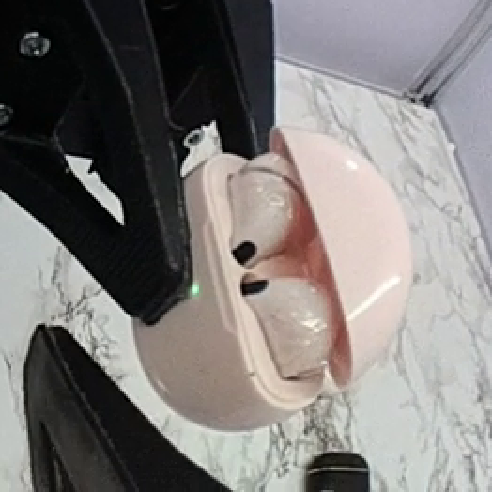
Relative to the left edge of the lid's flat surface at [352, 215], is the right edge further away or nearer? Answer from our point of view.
Further away
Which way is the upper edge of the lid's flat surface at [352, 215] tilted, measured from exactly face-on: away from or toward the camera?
Away
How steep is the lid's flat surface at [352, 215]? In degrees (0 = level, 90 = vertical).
9°
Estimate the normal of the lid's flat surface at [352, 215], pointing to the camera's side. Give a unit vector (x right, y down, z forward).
[0.49, -0.37, -0.79]
